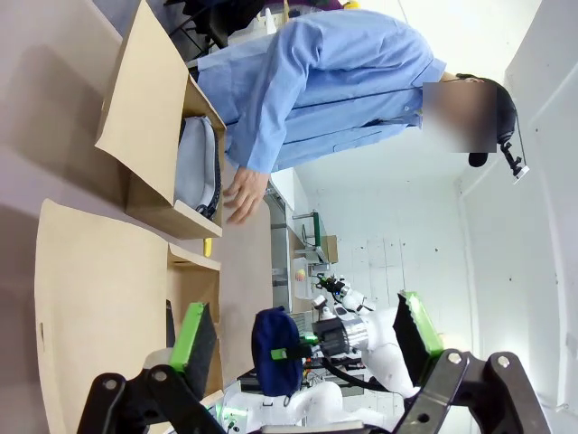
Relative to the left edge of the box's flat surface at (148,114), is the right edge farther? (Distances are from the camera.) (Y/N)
Y

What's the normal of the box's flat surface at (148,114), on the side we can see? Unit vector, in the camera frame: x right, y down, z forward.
[1.00, -0.05, -0.03]

